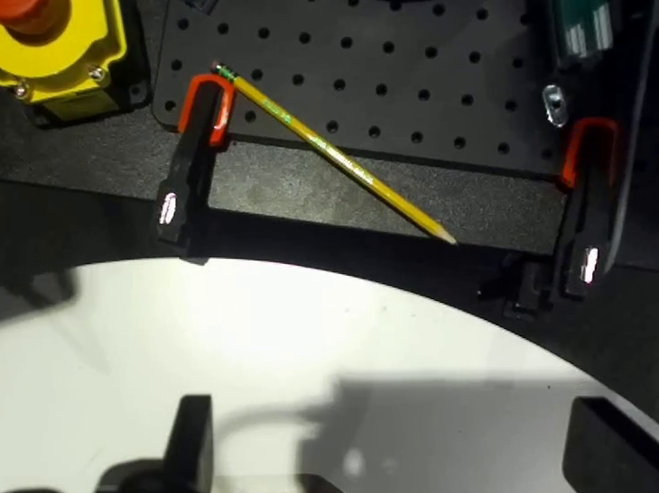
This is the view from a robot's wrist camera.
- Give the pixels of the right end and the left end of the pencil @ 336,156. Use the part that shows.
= 454,244 and 213,65
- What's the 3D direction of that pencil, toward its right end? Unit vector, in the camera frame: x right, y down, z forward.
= (0.80, 0.60, -0.03)
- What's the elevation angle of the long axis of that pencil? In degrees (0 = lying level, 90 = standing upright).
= 1°
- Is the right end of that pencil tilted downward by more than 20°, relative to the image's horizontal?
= yes
